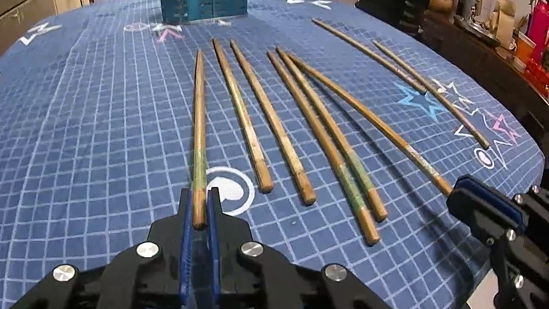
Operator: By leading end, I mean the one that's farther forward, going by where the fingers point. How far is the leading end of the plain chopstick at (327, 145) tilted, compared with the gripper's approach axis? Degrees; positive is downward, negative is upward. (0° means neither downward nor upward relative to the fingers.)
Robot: -25
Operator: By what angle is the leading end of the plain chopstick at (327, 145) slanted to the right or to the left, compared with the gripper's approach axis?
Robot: left by 3°
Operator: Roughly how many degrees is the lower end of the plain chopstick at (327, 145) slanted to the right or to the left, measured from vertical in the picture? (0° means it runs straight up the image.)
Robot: right by 29°
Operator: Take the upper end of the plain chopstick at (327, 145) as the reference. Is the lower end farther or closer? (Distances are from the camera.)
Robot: closer
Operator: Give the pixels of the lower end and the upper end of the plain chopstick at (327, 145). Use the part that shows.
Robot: (375, 244) and (268, 51)
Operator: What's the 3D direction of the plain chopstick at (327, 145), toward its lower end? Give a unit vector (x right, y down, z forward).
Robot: [0.26, 0.70, -0.67]
